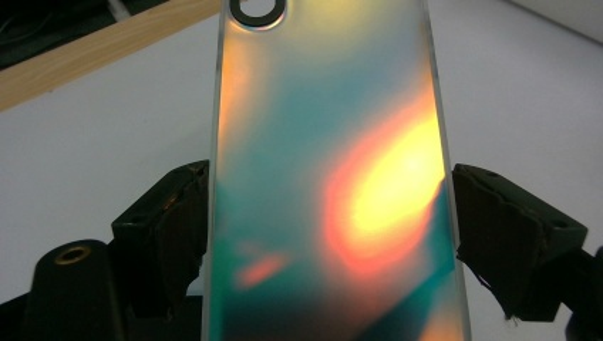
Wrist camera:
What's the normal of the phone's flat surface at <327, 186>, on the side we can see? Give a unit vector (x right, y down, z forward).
x=-0.05, y=-0.20, z=-0.98
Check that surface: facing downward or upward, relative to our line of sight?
Upward
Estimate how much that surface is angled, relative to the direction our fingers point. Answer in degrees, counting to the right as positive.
-3
